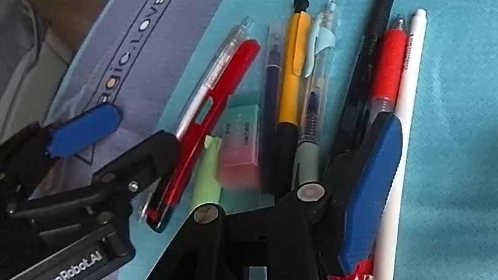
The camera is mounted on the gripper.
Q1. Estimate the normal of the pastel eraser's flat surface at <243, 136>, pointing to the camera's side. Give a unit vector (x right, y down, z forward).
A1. [-0.44, -0.47, -0.77]

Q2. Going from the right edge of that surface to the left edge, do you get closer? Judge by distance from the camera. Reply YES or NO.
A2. NO

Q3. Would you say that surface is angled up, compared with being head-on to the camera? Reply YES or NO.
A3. YES

